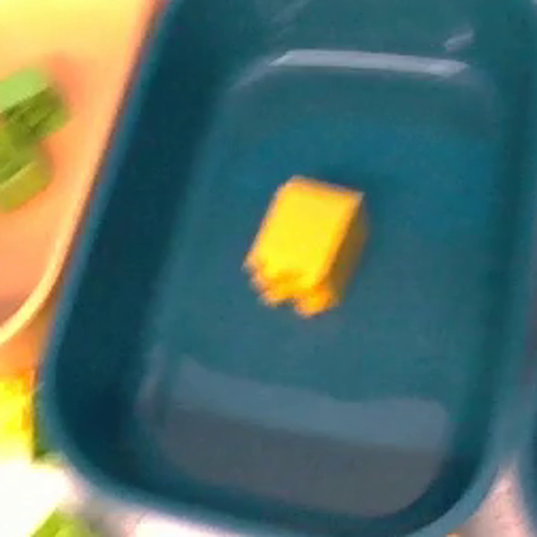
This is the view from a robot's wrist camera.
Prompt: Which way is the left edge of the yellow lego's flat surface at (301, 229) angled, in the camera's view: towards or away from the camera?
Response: Away

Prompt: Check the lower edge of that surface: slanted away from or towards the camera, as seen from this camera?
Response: Towards

